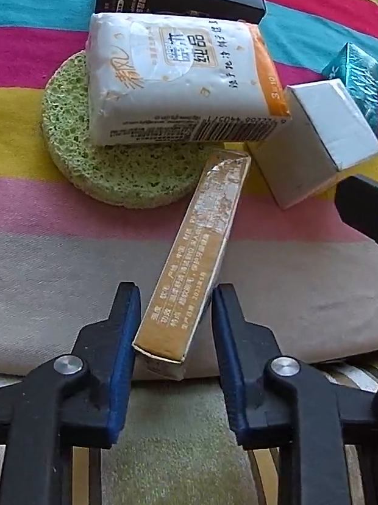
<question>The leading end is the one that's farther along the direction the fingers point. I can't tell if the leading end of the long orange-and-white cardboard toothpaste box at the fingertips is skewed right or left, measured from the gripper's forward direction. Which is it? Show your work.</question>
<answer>Ends: upper 233,147; lower 152,371
Axis, lower to upper (right, down, forward): (0.30, -0.82, 0.49)
Fingers: (-0.05, -0.41, 0.91)
Result: right</answer>
